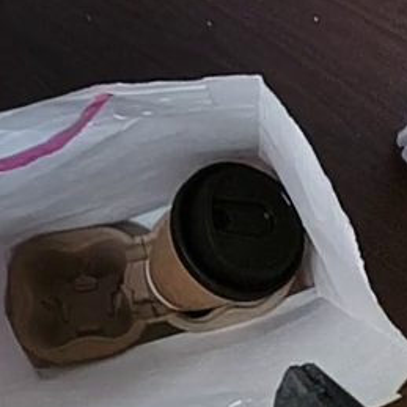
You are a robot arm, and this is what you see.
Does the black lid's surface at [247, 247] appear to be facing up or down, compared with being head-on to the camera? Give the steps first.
Normal (right, down, forward): x=0.30, y=-0.23, z=-0.93
Result: up
